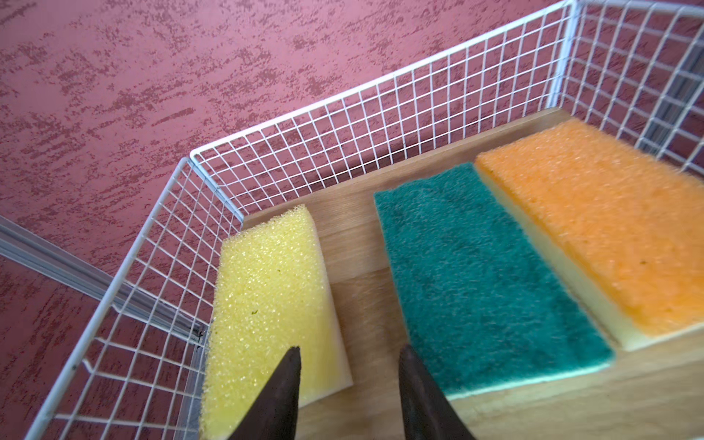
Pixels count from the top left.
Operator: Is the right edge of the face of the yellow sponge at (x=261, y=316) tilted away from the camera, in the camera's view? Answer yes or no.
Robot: No
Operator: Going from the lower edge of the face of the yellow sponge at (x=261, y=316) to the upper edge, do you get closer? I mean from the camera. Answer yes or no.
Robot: No
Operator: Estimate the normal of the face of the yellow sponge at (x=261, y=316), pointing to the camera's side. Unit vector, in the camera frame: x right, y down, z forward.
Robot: (-0.28, -0.64, -0.72)
